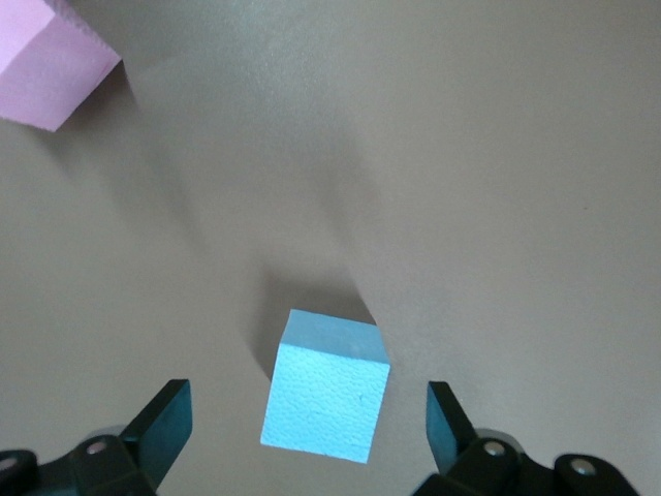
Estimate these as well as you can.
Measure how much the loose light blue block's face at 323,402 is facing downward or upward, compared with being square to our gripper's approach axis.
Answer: 4° downward
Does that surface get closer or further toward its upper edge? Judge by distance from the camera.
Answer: closer
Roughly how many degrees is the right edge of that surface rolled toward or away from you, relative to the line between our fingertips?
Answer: 1° away from me
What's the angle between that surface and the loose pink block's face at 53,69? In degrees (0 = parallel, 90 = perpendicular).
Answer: 88°
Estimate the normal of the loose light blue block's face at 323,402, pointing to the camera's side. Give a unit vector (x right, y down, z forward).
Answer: [0.01, 0.14, -0.99]
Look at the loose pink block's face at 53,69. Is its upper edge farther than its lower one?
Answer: no
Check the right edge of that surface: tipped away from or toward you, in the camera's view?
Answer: away from me
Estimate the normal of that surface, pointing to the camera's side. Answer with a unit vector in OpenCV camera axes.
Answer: [0.70, 0.71, 0.07]
